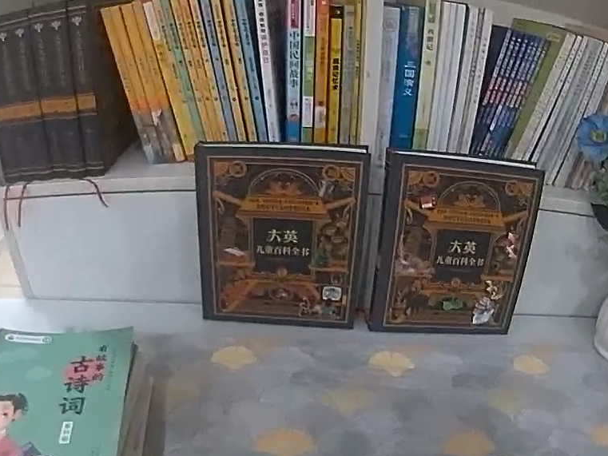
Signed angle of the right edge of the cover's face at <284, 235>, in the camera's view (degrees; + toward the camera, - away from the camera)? 4
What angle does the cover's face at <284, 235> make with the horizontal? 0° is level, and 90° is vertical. 86°
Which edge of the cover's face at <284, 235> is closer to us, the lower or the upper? upper
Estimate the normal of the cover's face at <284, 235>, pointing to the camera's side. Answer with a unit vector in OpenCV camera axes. x=-0.03, y=0.39, z=-0.92
